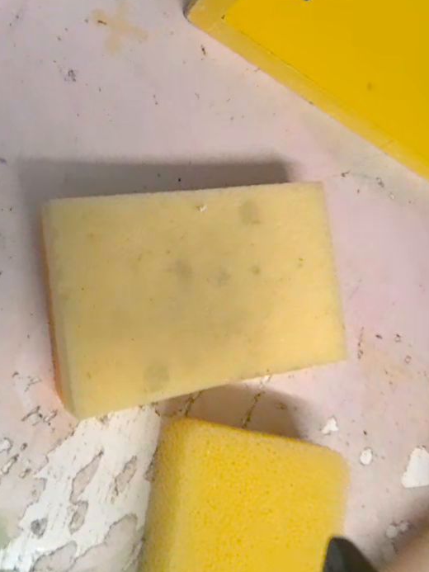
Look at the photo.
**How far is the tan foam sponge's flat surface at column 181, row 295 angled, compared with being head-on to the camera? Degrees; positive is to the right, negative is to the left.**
24

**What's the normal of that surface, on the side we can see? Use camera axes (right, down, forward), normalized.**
[0.46, -0.04, -0.89]

